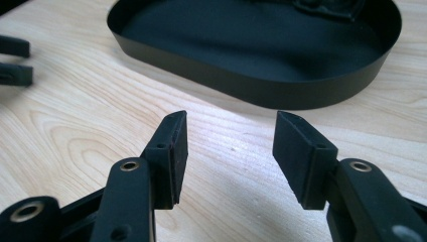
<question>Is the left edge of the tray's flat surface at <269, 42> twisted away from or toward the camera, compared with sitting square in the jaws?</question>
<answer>away</answer>
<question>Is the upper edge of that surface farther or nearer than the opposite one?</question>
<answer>farther</answer>
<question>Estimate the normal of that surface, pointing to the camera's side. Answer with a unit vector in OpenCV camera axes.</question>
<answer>(-0.18, -0.58, -0.79)</answer>
